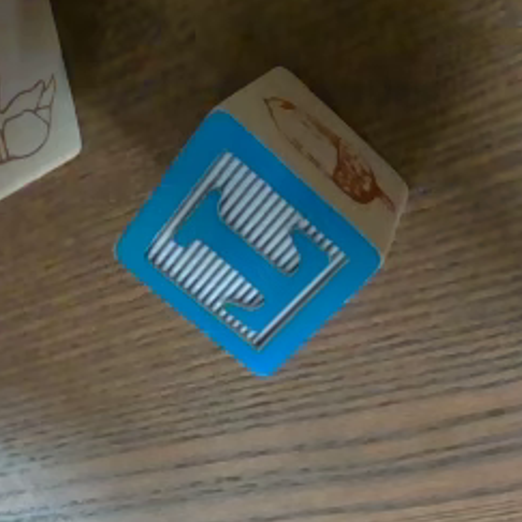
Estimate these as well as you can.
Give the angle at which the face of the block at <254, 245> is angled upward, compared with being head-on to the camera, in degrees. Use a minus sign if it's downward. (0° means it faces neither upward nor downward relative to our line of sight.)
-25
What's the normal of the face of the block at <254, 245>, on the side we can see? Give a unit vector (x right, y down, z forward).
[-0.30, 0.42, -0.86]
